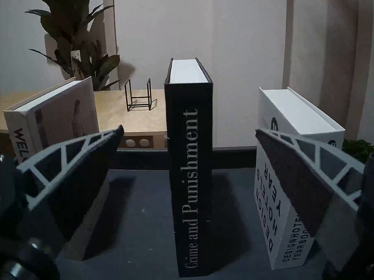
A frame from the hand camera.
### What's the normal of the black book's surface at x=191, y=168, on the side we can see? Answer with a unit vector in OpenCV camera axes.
(0.06, 0.51, -0.86)

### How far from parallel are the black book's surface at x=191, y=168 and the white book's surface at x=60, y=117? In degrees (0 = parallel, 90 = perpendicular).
88 degrees

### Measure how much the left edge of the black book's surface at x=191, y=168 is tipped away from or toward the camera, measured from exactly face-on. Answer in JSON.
{"direction": "toward", "degrees": 6}

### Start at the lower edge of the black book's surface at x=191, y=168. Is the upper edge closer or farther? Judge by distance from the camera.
closer

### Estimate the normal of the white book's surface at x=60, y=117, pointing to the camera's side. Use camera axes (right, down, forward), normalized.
(1.00, -0.03, 0.01)

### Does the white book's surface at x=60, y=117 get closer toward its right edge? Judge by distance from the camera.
no

